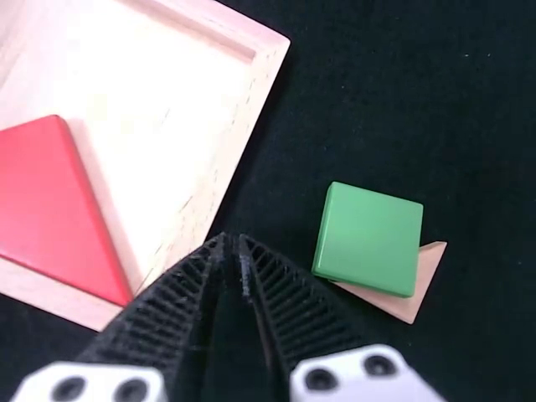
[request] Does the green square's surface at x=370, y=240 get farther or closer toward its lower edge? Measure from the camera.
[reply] Closer
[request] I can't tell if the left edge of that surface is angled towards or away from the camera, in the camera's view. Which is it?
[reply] Towards
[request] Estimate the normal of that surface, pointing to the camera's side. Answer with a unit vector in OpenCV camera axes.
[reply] (0.10, -0.28, -0.95)
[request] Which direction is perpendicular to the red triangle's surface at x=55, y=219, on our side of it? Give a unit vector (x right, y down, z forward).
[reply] (0.14, -0.05, -0.99)
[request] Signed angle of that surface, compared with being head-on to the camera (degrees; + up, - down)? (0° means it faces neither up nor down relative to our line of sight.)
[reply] 0
